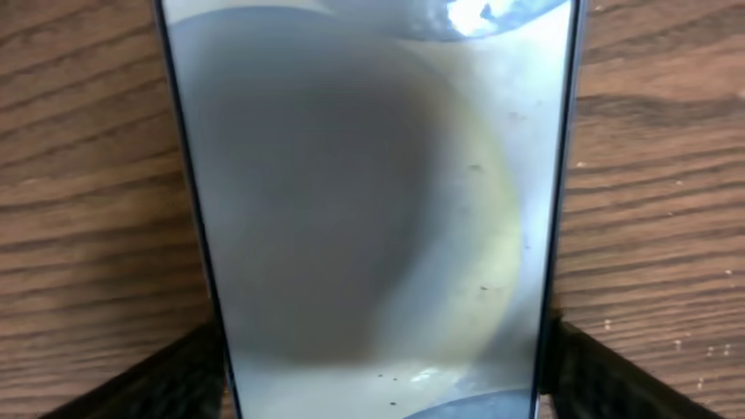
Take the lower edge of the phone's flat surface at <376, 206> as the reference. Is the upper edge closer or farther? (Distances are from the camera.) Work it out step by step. Normal (right, down, forward): (0.00, 0.33, -0.95)
Result: Closer
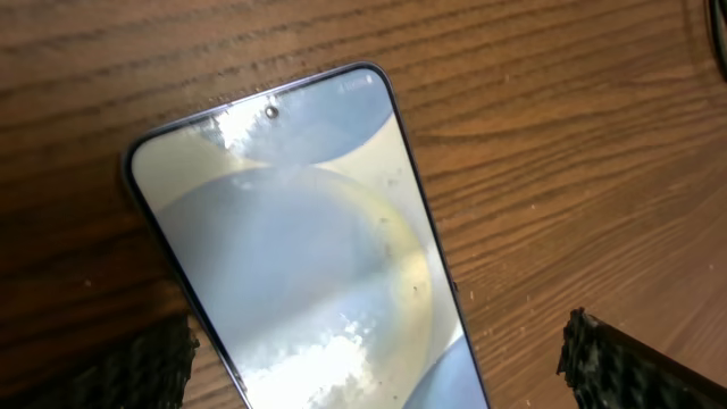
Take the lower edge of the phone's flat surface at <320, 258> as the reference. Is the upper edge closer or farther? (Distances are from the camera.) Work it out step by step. Normal (right, down, forward): (0.49, 0.10, -0.86)
Result: Closer
